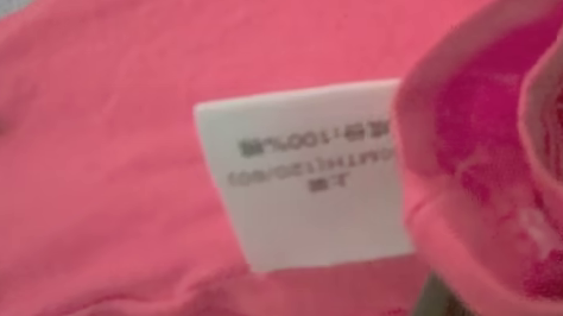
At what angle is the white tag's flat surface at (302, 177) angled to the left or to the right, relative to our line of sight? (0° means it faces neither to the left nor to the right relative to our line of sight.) to the left by 12°
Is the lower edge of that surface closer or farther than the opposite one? farther
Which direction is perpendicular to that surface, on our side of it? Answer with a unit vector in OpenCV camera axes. x=-0.20, y=0.54, z=-0.82
